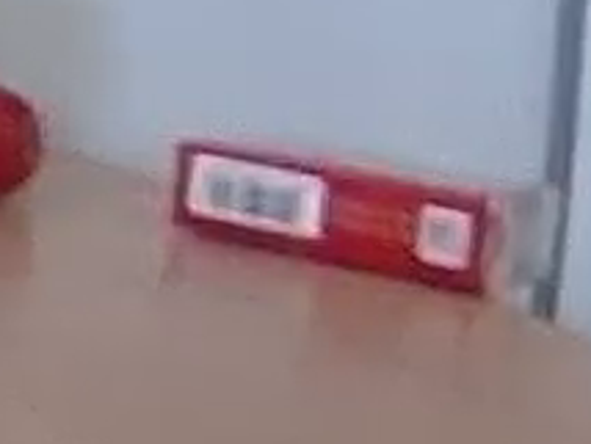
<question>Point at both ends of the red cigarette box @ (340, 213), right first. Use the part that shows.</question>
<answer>(507, 251) and (172, 178)</answer>
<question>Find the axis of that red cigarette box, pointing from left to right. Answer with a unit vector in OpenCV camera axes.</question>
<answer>(0.90, 0.17, -0.40)</answer>
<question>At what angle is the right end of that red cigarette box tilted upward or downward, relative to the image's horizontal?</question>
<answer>down by 12 degrees</answer>
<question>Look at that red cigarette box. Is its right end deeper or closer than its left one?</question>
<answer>closer</answer>
